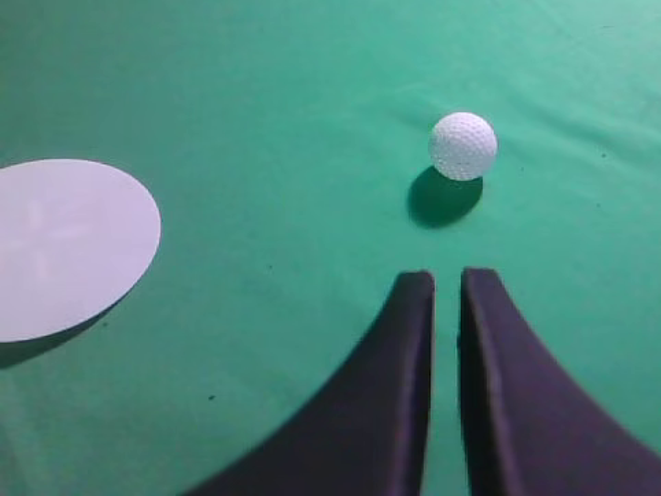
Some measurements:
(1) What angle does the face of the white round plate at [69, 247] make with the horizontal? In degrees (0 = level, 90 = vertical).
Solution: 5°
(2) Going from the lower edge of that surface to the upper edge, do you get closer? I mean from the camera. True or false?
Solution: False
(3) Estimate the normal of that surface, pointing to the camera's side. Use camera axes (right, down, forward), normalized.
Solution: [-0.01, -0.59, -0.81]
